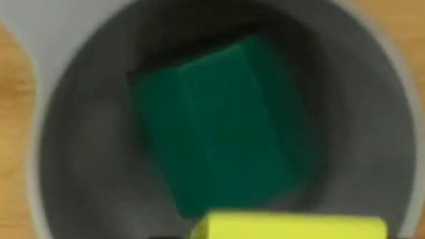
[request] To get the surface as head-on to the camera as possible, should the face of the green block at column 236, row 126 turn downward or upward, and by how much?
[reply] Turn it upward by 6°
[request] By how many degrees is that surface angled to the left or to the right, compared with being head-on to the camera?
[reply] To the right by 13°
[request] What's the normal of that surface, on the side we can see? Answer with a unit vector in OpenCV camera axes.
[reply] [0.20, 0.10, -0.98]
